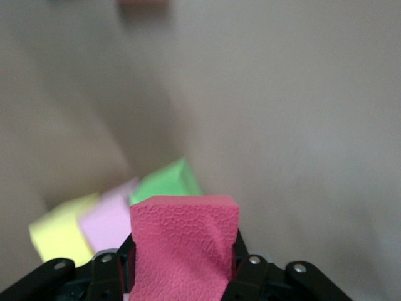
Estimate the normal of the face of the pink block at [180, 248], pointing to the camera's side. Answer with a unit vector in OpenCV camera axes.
[0.00, -0.04, -1.00]
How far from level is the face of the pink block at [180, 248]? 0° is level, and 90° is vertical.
14°
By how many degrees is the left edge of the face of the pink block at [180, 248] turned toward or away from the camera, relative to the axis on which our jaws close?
0°
